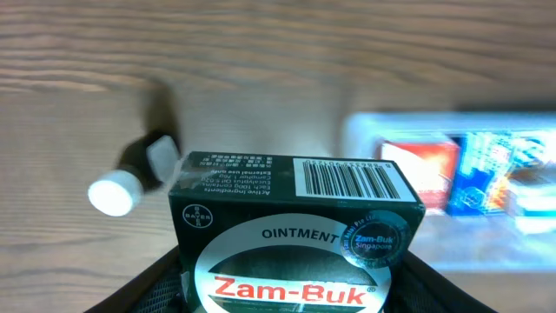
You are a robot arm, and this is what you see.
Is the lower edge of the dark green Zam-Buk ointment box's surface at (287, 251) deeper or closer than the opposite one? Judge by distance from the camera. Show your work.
Normal (right, down, forward): (-0.03, 0.43, -0.90)
Result: deeper

